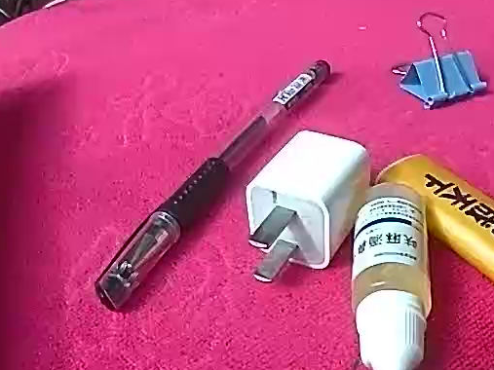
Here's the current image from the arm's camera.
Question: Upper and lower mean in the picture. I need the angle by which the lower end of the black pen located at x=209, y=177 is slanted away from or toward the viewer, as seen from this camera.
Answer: 45 deg toward the viewer

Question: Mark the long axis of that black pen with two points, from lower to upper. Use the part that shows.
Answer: x=103, y=303 and x=326, y=62

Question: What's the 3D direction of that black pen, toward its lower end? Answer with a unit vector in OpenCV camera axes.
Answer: (-0.48, 0.56, -0.68)

